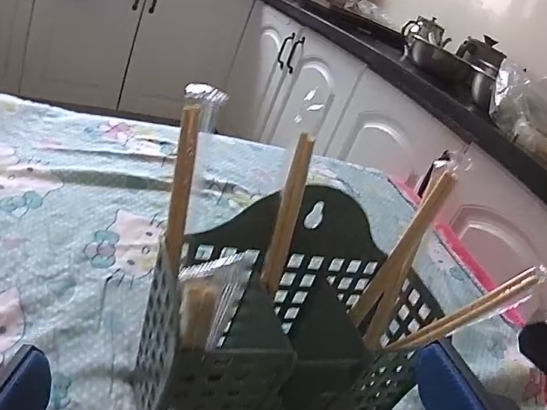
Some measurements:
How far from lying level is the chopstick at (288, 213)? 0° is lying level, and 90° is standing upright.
80°
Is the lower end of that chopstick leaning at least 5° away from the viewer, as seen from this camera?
yep
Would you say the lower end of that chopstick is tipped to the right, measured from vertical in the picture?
nope
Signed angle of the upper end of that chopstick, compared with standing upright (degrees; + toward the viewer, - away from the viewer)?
1
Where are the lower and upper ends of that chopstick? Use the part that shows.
(267, 293) and (307, 133)
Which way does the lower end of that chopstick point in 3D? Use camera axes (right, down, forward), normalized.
x=-0.20, y=0.86, z=0.46
